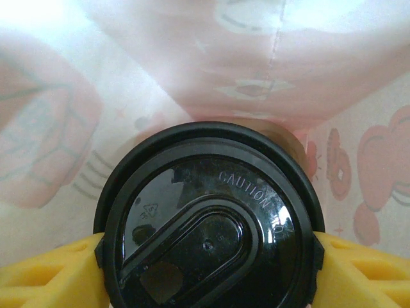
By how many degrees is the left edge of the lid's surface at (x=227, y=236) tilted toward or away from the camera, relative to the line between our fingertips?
Away by 1 deg.
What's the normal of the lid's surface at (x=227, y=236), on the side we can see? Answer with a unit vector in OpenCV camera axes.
[-0.03, -0.10, -0.99]
